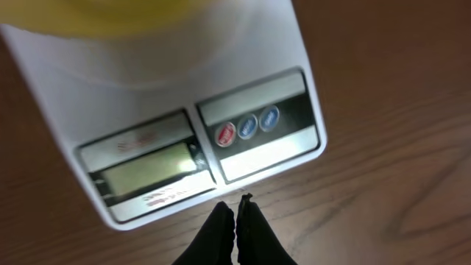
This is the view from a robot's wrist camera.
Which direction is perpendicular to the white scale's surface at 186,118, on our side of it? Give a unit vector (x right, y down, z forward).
(0.14, 0.22, -0.97)
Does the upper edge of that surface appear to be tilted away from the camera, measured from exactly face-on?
No.
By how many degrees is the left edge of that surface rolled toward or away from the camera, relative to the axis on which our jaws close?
Toward the camera by 9 degrees.
